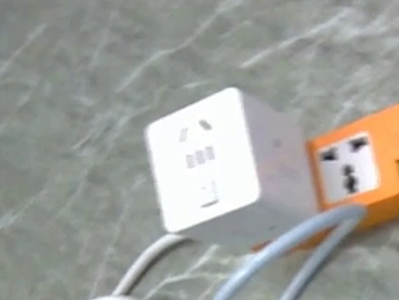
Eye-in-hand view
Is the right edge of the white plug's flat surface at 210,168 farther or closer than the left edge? Closer.
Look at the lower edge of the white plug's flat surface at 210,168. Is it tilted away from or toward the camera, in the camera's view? Toward.
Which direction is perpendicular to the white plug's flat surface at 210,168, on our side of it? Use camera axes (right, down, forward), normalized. (-0.61, -0.27, -0.75)
